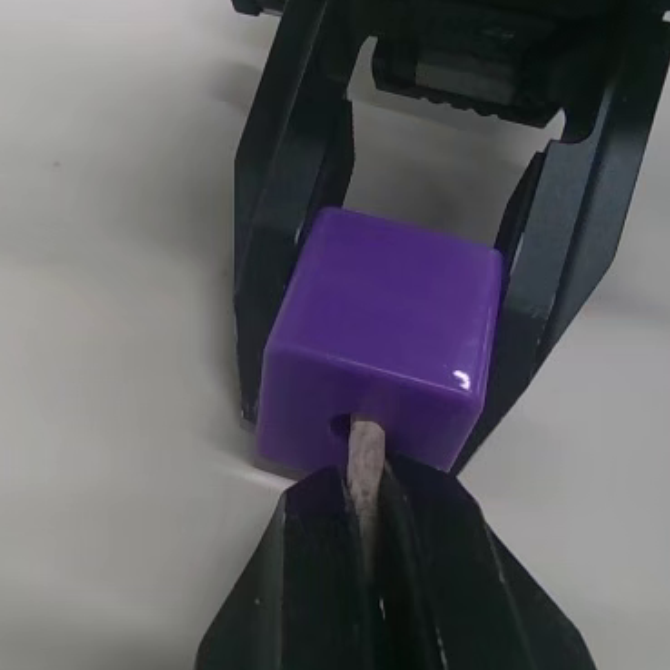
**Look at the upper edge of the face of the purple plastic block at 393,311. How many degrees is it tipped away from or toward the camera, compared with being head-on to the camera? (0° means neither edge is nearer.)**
39° away

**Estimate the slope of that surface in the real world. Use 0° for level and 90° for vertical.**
4°

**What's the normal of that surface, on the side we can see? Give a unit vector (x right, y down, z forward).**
x=0.11, y=-0.59, z=-0.80

